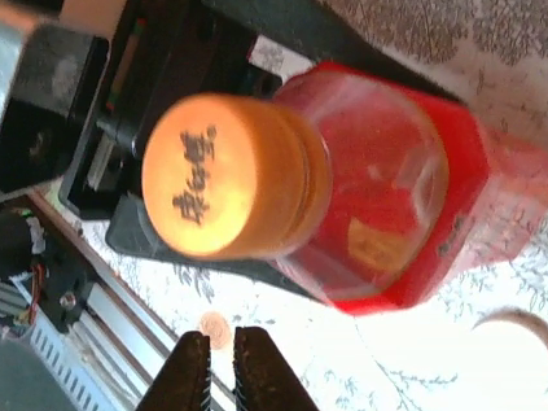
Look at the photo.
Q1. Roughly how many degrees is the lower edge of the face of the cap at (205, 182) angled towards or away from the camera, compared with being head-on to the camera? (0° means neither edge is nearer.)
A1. towards by 5 degrees

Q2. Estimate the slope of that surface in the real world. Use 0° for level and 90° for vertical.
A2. 1 degree

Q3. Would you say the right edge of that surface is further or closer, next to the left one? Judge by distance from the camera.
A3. closer

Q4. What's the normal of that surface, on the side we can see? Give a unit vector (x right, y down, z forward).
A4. (-0.52, -0.03, -0.86)

